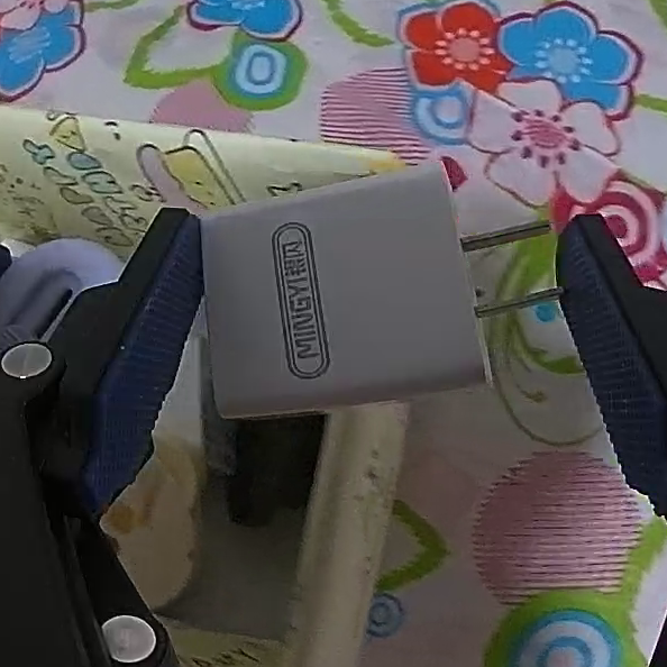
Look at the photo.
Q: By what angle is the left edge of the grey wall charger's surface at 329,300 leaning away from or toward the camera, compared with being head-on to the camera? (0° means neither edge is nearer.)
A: 13 degrees away from the camera.
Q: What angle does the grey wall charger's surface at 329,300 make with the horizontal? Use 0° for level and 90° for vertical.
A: 11 degrees.
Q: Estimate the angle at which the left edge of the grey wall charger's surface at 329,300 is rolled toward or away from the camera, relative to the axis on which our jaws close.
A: 9 degrees away from the camera.
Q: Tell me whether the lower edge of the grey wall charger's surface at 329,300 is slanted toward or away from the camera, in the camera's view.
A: Toward the camera.
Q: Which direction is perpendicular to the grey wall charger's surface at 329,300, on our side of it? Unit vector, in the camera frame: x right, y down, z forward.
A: [-0.22, -0.18, -0.96]
